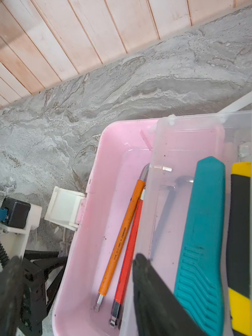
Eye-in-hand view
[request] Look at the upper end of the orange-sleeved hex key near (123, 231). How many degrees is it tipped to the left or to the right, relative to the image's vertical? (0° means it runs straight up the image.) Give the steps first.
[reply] Ends: upper (147, 163); lower (95, 311)
Result: right by 19 degrees
